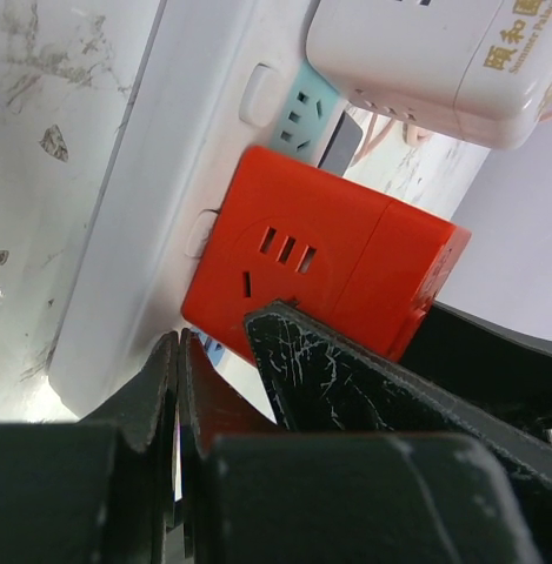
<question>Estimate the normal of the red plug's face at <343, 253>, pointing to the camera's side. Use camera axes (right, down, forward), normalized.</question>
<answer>(-0.41, 0.09, -0.91)</answer>
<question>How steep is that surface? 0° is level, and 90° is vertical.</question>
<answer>88°</answer>
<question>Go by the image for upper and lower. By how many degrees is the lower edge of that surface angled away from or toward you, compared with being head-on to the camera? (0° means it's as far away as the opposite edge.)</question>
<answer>2° away</answer>
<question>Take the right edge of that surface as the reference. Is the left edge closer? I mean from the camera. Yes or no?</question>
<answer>no</answer>
